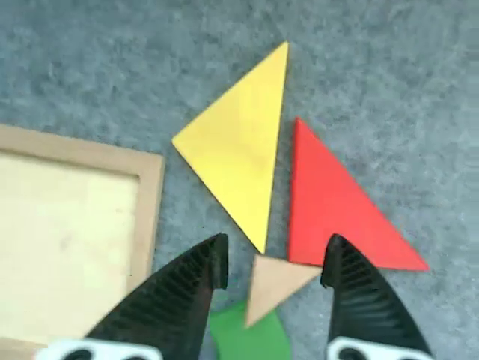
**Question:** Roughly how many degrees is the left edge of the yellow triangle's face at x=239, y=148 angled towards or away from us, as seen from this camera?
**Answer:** 2° away from us.

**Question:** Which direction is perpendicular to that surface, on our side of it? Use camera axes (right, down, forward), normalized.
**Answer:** (-0.04, 0.15, -0.99)

